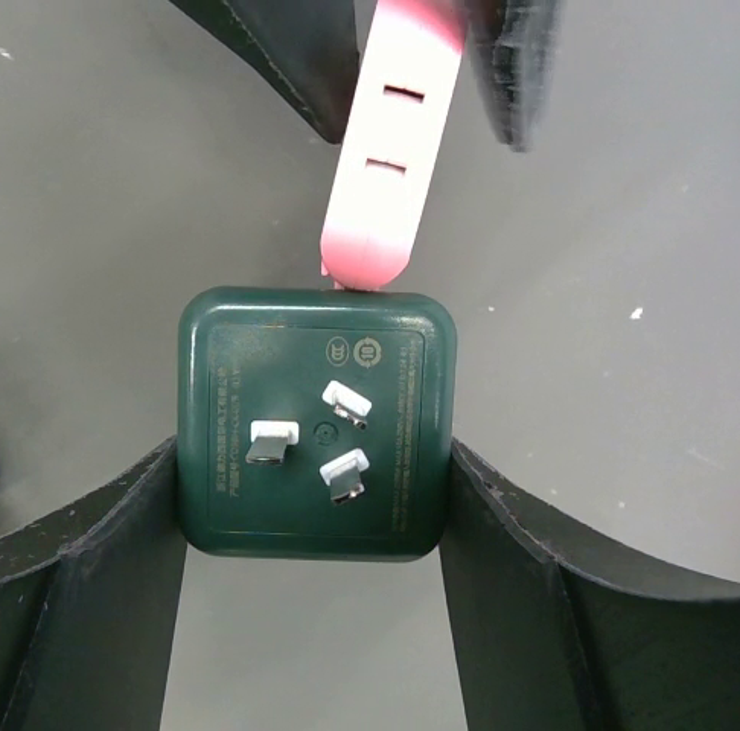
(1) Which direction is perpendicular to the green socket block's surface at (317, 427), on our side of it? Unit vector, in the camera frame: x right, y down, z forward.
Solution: x=0.07, y=0.08, z=-0.99
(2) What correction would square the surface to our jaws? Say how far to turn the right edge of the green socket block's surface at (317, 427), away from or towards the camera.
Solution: 0 degrees
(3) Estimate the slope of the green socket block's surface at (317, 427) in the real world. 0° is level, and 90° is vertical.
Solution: 19 degrees
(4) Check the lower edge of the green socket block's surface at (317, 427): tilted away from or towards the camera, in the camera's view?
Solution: Away
